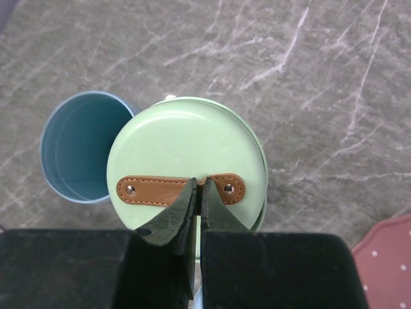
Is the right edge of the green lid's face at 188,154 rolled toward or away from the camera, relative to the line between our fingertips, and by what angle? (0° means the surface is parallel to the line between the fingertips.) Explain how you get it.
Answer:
Normal (right, down, forward): (-0.10, 0.25, -0.96)
Line between the fingertips: (1.00, 0.00, -0.03)
Result: toward the camera by 4°
